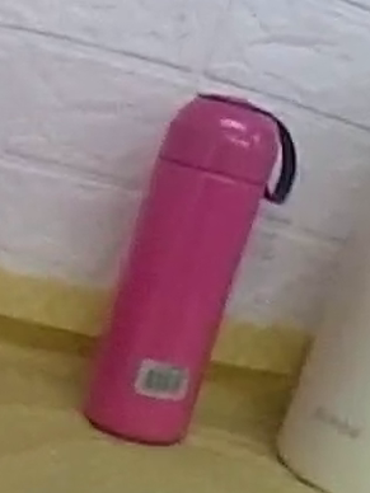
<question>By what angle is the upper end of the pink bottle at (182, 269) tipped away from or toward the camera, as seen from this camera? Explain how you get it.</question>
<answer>Ends: upper (240, 101); lower (131, 440)
Axis, lower to upper (right, down, forward): (0.29, -0.96, -0.05)
Result: Toward by 4 deg.</answer>
